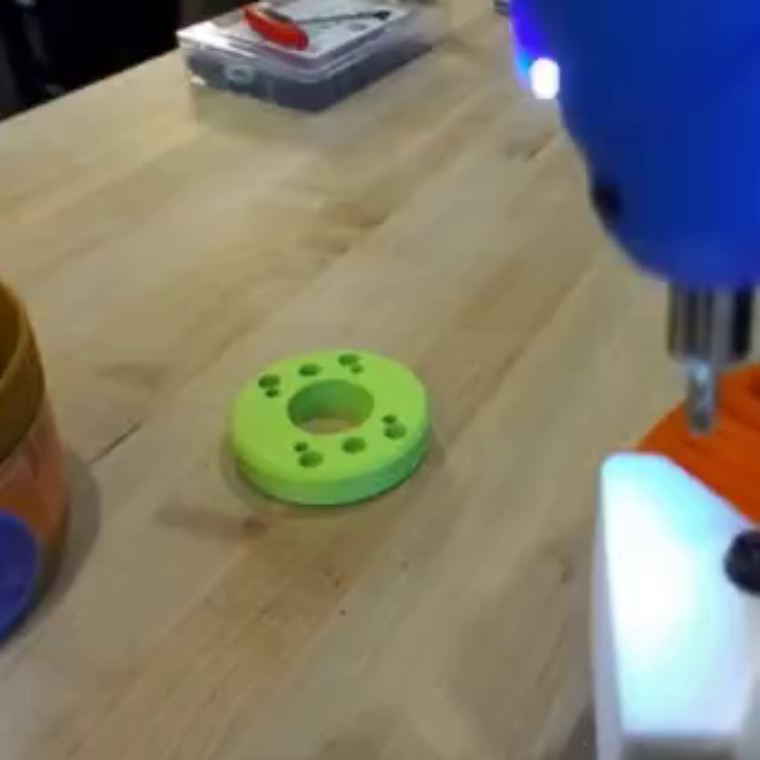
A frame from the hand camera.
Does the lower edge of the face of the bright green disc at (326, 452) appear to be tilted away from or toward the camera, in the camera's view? toward
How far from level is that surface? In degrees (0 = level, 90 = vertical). 1°
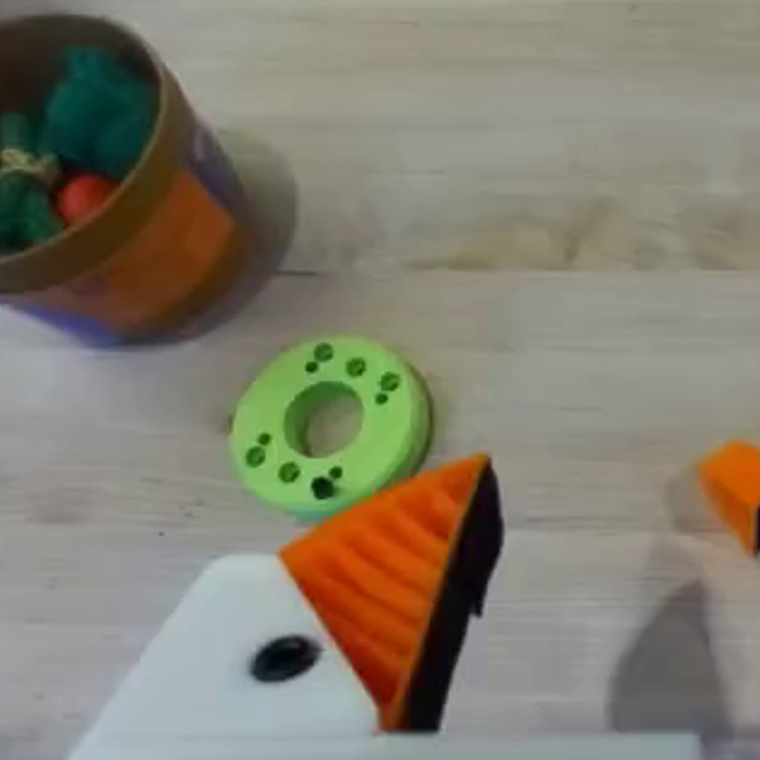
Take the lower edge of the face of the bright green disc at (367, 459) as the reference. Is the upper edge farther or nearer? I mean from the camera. farther
